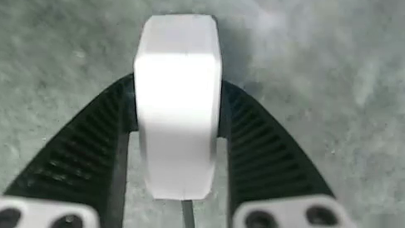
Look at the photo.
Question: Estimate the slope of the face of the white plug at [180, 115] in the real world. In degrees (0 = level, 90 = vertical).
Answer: 5 degrees

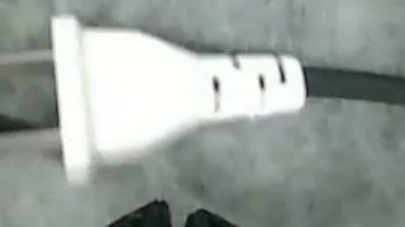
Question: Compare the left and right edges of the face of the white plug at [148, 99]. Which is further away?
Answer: Right

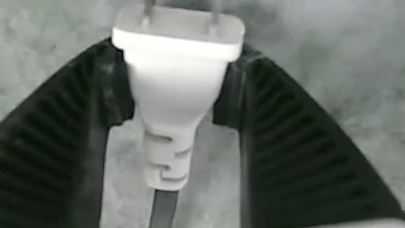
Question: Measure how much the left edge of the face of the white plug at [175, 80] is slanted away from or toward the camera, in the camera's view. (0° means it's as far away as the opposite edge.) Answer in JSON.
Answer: {"direction": "away", "degrees": 5}

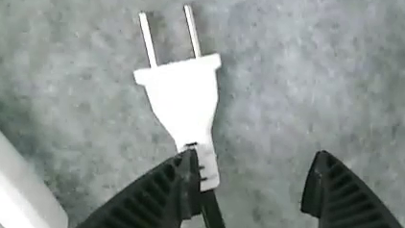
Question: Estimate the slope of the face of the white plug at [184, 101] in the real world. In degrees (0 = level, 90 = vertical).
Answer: 3 degrees

